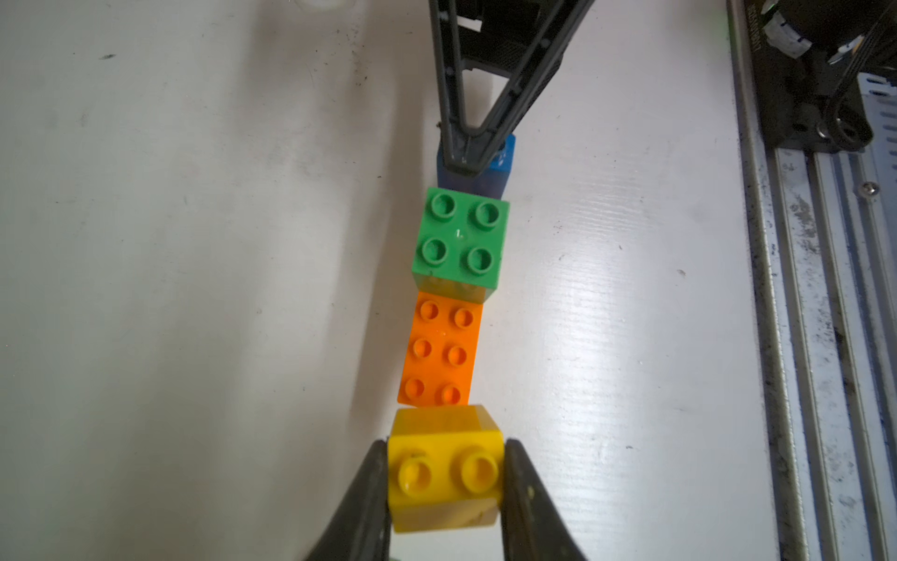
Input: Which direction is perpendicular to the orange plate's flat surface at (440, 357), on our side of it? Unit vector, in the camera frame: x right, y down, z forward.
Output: (-0.06, -0.07, -1.00)
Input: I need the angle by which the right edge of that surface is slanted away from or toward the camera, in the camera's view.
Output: toward by 5°
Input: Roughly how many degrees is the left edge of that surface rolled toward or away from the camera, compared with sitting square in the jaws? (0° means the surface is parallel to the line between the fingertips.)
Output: away by 3°
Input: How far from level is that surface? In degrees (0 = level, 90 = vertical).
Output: 10°
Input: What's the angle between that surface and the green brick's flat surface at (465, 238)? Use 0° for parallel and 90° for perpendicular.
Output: 3°
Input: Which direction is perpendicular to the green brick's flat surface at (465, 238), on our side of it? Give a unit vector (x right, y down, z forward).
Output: (-0.06, -0.12, -0.99)
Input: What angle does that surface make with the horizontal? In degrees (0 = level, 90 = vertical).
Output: 8°
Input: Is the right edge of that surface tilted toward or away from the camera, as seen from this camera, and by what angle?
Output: toward by 1°
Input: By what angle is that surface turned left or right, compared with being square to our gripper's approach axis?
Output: left by 4°
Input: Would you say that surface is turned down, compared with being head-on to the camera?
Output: no
